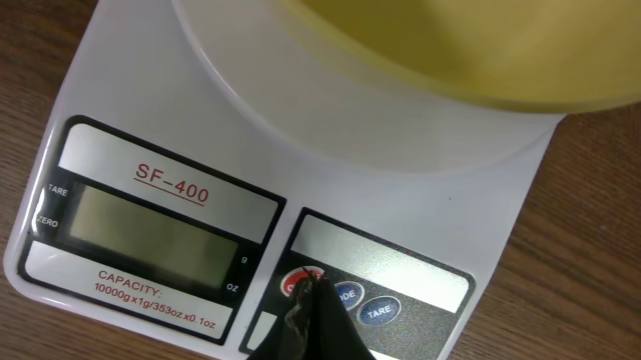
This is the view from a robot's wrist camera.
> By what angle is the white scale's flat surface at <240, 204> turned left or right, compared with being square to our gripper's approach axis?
6° right.
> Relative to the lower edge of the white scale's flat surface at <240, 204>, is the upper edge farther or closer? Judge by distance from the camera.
Closer.
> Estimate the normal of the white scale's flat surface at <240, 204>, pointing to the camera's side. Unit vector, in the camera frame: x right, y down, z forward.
x=0.09, y=0.16, z=-0.98
